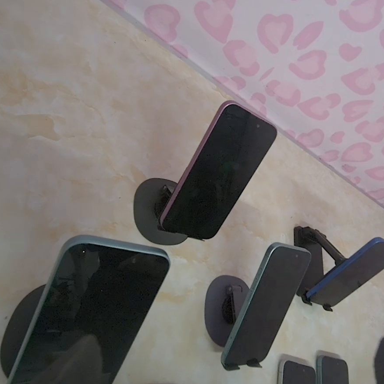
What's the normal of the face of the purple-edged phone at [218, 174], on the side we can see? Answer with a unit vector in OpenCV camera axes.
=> (0.25, 0.55, -0.79)
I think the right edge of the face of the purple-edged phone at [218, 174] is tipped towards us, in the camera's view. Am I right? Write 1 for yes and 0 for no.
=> 0
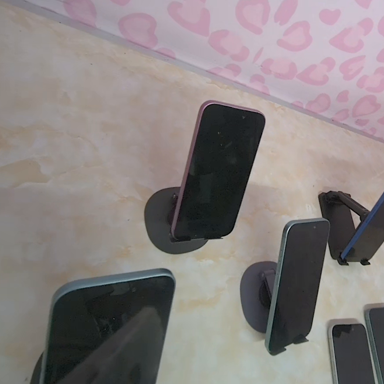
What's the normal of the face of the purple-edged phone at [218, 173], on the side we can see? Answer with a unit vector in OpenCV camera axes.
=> (0.28, 0.51, -0.81)
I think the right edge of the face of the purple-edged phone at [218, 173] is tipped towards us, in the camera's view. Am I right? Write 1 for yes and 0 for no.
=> 0
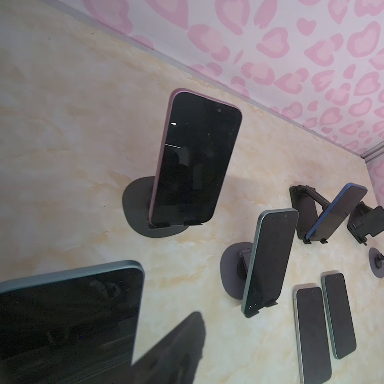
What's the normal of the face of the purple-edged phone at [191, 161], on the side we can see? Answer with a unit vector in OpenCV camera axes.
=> (0.30, 0.54, -0.79)
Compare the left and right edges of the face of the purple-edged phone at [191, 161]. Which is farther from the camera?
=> the right edge
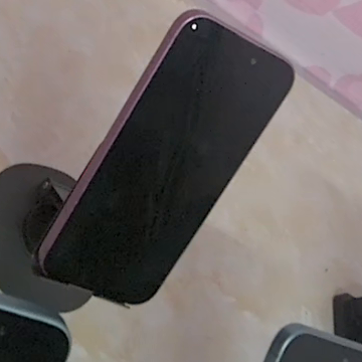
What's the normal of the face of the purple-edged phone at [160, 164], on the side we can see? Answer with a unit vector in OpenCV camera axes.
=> (0.36, 0.54, -0.76)
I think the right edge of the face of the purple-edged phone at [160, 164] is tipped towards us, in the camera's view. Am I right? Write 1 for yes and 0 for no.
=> 0
